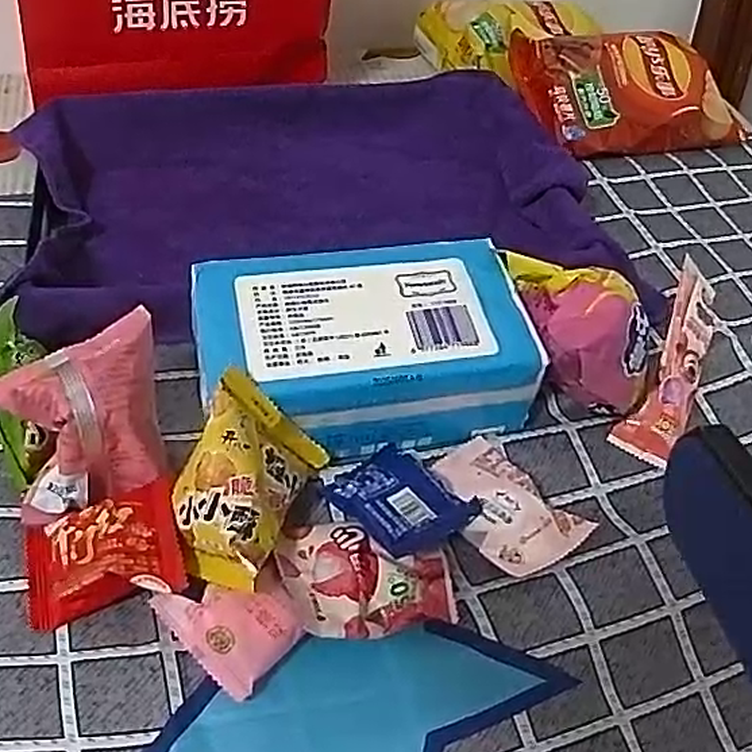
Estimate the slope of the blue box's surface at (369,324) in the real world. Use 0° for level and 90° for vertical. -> 4°
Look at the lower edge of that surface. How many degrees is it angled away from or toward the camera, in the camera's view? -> 41° toward the camera
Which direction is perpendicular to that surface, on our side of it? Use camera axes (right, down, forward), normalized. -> (0.11, -0.61, -0.79)
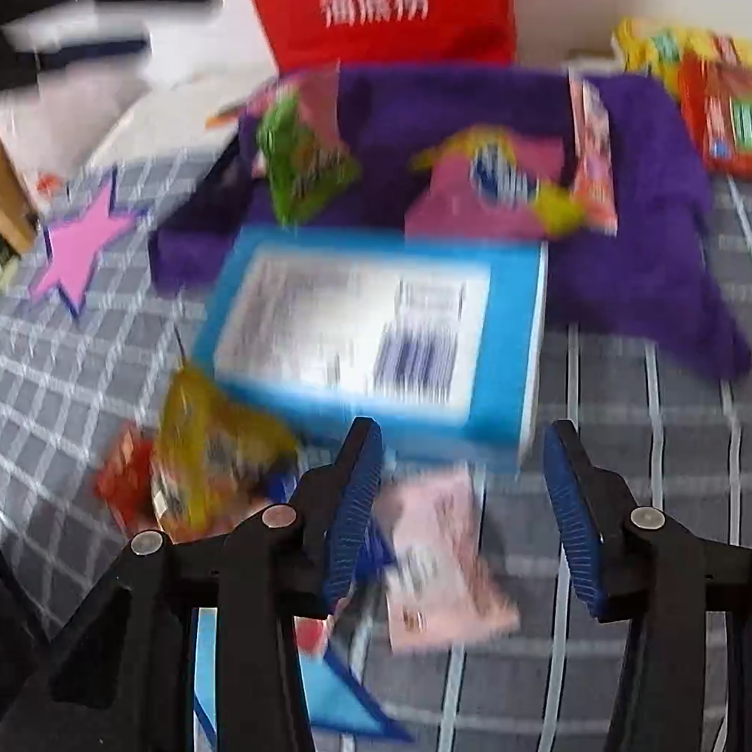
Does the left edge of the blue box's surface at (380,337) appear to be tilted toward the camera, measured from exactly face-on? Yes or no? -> no
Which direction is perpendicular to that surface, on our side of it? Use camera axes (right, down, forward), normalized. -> (-0.25, -0.35, -0.90)
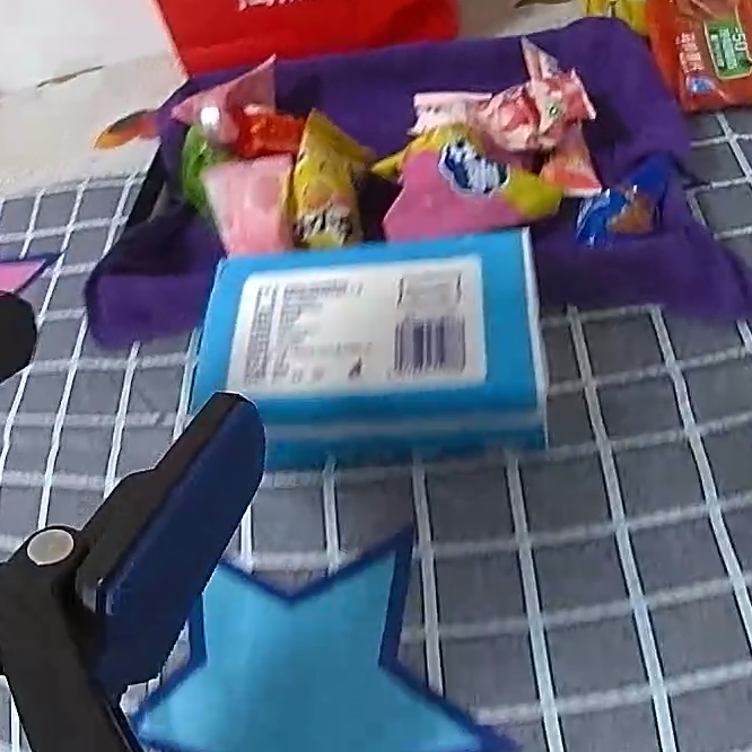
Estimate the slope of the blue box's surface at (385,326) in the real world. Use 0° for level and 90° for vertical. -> 4°
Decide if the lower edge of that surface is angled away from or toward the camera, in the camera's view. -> toward the camera
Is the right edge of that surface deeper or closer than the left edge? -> closer
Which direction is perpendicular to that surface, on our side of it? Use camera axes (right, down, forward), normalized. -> (-0.23, -0.46, -0.86)
